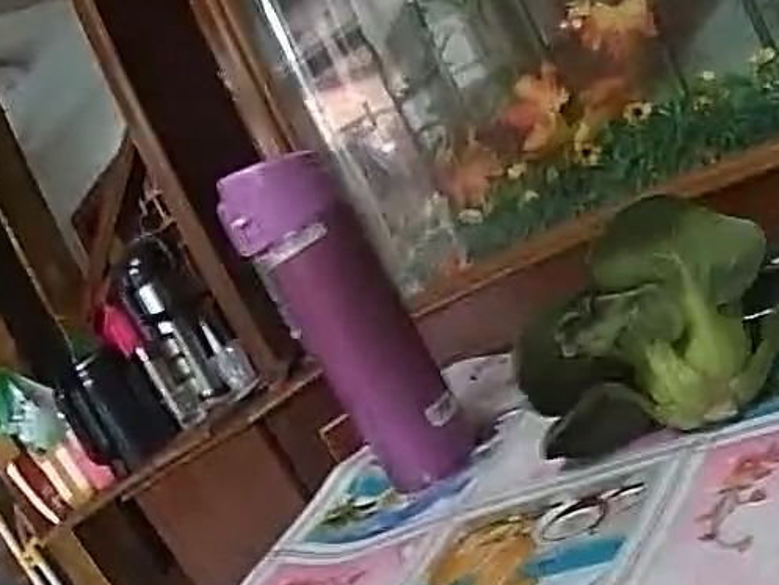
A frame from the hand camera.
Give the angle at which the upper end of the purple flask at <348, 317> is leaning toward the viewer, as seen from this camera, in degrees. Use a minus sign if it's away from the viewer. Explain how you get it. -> Ends: upper <258, 155>; lower <444, 479>
Axis, lower to upper (right, down, forward): x=-0.51, y=-0.86, z=-0.09
Result: 5
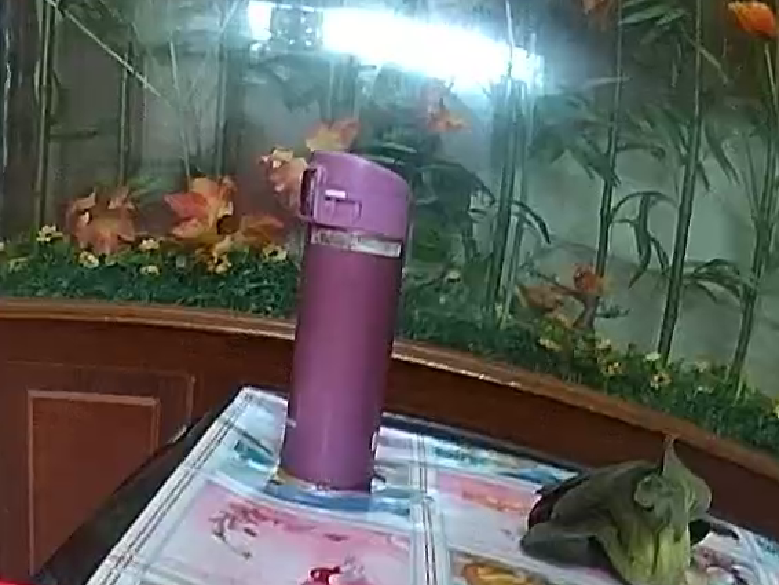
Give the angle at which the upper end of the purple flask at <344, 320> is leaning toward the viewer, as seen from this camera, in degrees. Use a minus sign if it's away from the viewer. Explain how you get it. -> Ends: upper <359, 155>; lower <324, 488>
Axis, lower to upper (right, down, forward): x=0.15, y=-0.98, z=-0.09
Result: 8
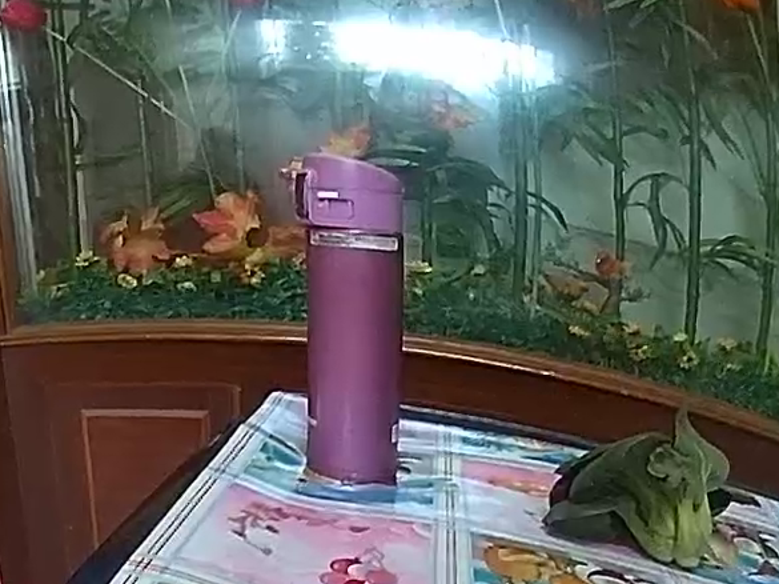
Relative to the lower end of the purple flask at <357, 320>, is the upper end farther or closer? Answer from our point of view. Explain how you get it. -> Ends: upper <351, 152>; lower <354, 491>
Axis, lower to upper (right, down, forward): x=0.05, y=-0.99, z=-0.10
Result: closer
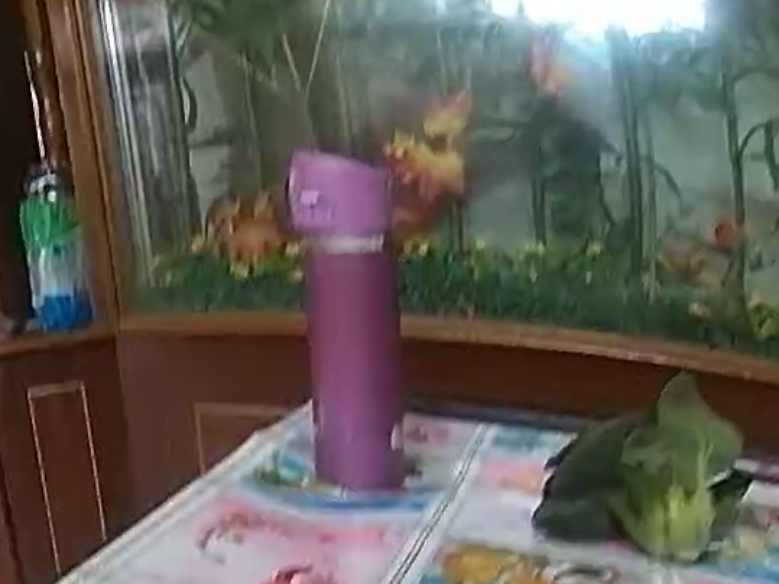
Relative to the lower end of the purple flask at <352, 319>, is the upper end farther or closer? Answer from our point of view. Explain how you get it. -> Ends: upper <333, 150>; lower <362, 490>
Axis, lower to upper (right, down, forward): x=-0.04, y=-0.99, z=-0.13
Result: closer
